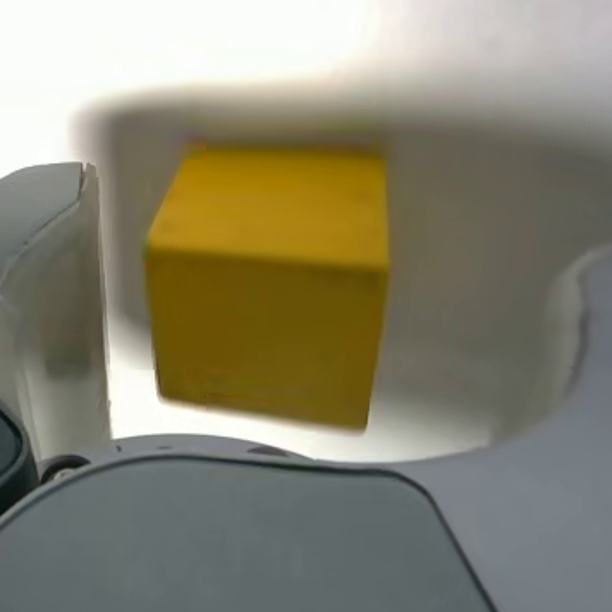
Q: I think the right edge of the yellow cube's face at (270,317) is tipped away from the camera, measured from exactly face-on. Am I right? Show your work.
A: Normal (right, down, forward): x=-0.08, y=0.60, z=-0.80
Result: nope
